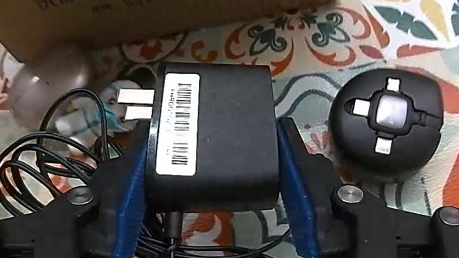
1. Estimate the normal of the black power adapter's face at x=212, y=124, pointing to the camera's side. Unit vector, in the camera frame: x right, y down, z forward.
x=0.03, y=-0.42, z=-0.91
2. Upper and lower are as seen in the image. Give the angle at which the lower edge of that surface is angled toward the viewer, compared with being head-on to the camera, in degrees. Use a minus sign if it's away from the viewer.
26
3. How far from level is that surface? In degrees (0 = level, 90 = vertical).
12 degrees.
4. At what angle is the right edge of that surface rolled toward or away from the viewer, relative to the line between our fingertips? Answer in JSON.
{"direction": "toward", "degrees": 1}
